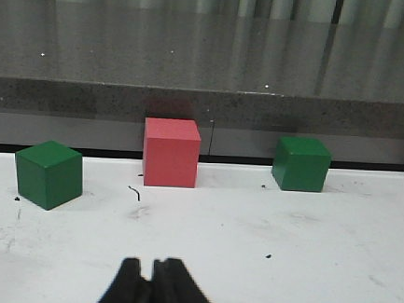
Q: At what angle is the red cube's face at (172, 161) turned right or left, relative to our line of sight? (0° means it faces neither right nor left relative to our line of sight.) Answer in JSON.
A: {"direction": "right", "degrees": 4}
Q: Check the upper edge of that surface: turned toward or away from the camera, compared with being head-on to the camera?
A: toward
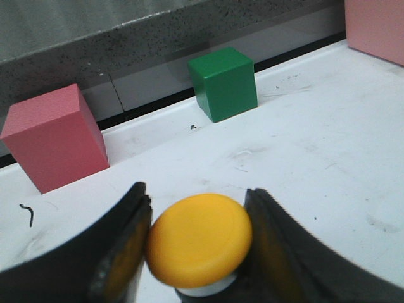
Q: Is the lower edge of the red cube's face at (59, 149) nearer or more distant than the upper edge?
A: more distant
